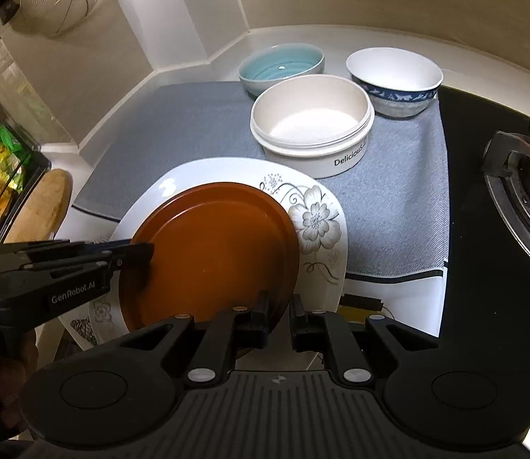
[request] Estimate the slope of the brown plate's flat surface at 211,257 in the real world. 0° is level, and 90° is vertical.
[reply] 4°
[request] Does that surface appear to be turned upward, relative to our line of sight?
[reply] yes
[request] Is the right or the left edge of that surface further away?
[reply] the left edge
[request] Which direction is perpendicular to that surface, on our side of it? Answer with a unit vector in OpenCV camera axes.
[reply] x=-0.26, y=-0.44, z=-0.86
